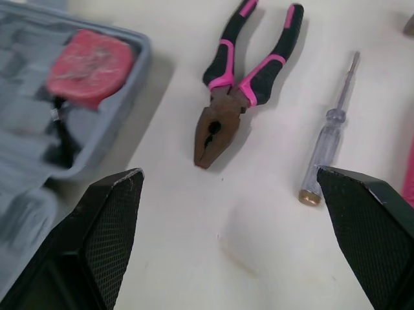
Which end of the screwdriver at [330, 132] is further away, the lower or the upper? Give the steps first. Ends: lower [302, 203]; upper [361, 52]
Axis, upper to lower (right, down, forward): (-0.48, 0.81, -0.34)
Result: upper
